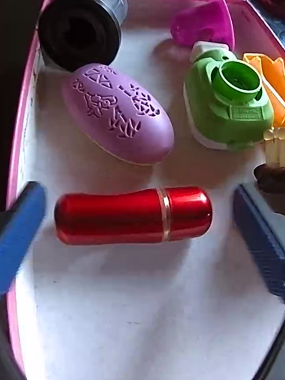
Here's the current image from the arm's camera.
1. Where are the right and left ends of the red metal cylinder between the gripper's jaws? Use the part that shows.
(212,209) and (54,220)
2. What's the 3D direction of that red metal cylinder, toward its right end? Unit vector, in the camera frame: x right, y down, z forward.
(0.99, -0.07, 0.13)
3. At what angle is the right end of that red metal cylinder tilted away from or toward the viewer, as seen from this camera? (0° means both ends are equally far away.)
5° away from the viewer
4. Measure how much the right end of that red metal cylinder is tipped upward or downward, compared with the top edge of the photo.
4° upward
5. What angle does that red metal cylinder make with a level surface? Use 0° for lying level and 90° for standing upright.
2°
